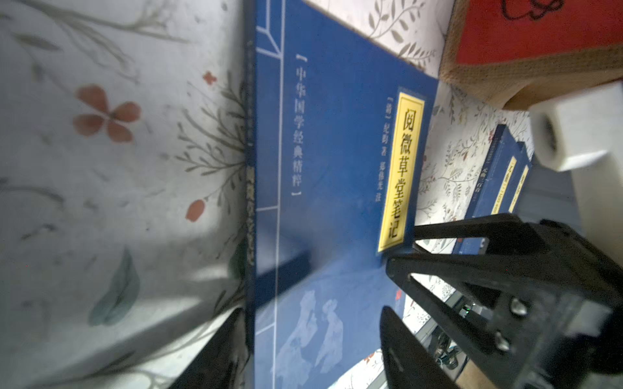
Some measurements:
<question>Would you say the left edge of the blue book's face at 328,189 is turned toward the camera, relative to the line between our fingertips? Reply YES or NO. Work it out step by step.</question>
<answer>Normal (right, down, forward): (0.61, 0.22, -0.76)
Line between the fingertips: (1.00, 0.00, 0.00)
Result: YES</answer>
